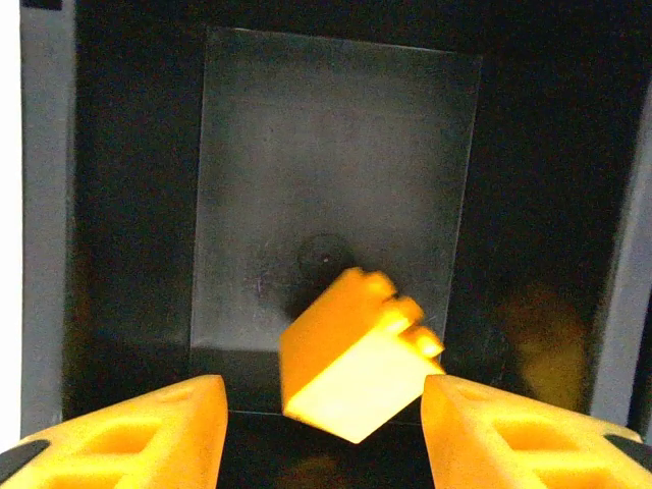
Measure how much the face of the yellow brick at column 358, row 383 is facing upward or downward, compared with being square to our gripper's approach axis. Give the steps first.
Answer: Normal (right, down, forward): x=0.10, y=0.38, z=-0.92
Fingers: x=-0.02, y=-0.44, z=0.90
Result: up by 4 degrees
